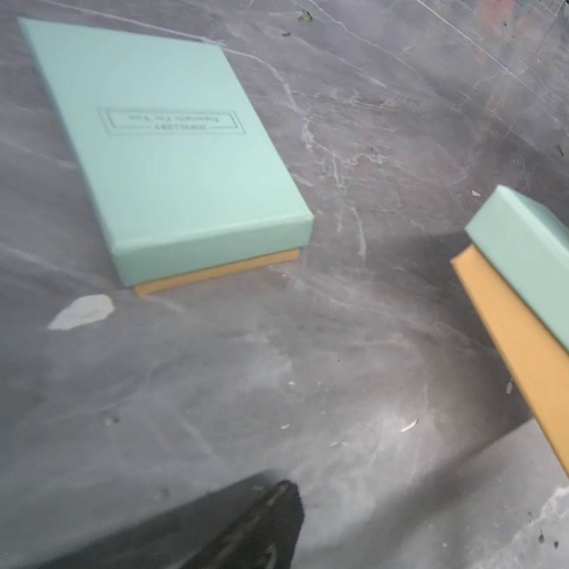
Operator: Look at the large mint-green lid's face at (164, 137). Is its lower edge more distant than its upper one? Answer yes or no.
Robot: No.
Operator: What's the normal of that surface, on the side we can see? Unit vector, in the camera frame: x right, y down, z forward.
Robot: (0.08, -0.51, -0.86)
